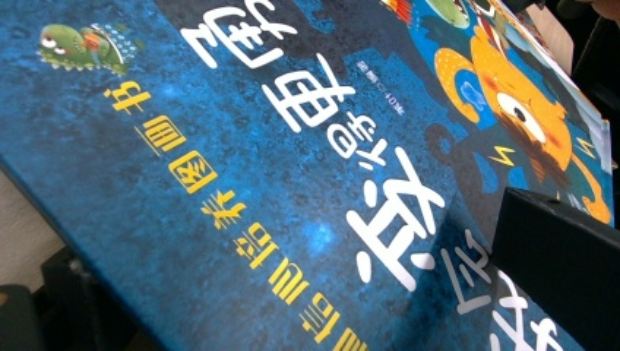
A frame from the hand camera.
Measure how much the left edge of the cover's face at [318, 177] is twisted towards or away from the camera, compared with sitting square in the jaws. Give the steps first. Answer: Normal (right, down, forward): [0.43, -0.43, -0.80]
Line between the fingertips: [1.00, 0.00, 0.00]
Result: 25° towards.
